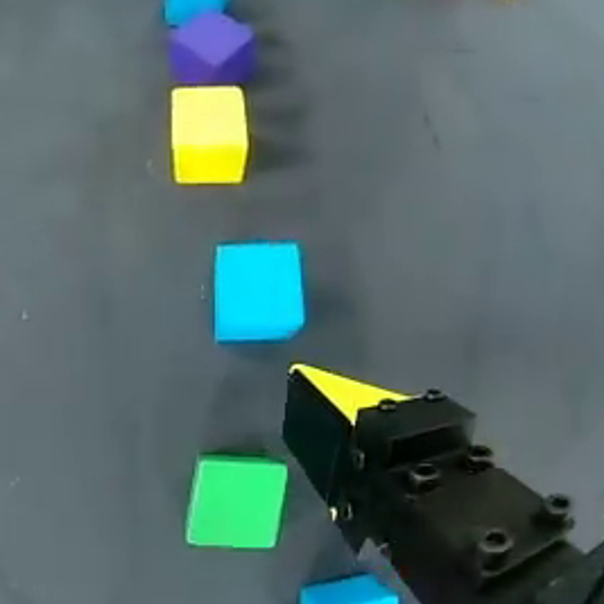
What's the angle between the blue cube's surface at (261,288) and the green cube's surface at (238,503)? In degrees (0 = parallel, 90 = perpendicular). 2 deg.
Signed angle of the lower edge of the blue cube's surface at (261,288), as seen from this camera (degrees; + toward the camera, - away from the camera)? 15
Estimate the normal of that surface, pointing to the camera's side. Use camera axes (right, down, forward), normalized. x=0.21, y=-0.23, z=-0.95
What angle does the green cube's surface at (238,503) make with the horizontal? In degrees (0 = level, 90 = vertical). 1 deg.
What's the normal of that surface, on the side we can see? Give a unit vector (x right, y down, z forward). x=0.23, y=-0.24, z=-0.94
